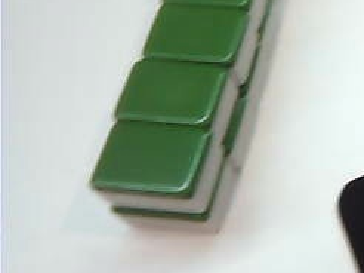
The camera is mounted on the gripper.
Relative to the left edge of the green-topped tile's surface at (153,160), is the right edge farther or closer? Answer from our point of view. Closer.
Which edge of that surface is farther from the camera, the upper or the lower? The upper edge.
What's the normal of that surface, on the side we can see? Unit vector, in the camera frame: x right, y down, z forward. (-0.33, -0.46, -0.82)
